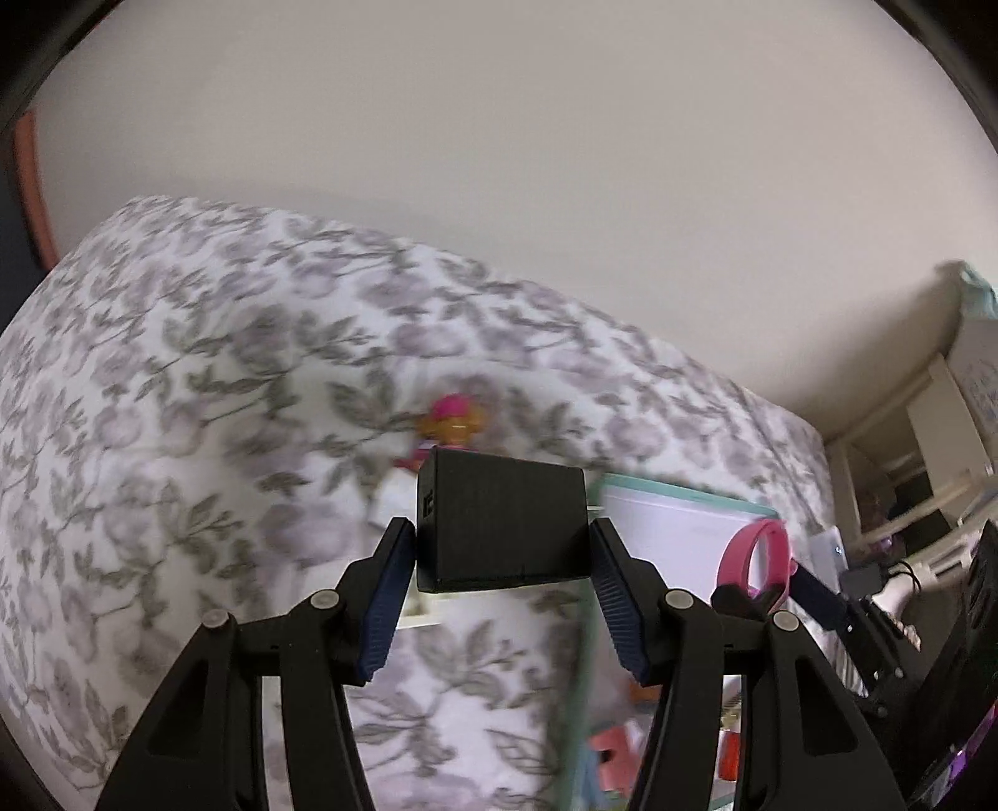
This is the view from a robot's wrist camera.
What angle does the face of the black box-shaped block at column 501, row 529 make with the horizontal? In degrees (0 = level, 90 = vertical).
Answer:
12°
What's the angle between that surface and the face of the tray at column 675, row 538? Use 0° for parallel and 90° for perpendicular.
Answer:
11°
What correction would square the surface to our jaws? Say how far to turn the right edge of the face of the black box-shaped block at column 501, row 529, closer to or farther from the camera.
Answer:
turn it closer to the camera by 22°
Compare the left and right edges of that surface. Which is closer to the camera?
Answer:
left
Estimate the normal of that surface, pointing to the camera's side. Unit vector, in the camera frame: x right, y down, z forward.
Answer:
[0.38, -0.37, -0.85]
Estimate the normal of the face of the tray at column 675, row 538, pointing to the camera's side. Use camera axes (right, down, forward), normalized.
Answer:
[0.27, -0.53, -0.81]
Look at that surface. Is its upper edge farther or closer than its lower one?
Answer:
farther
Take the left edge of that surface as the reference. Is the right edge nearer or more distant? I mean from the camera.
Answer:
more distant
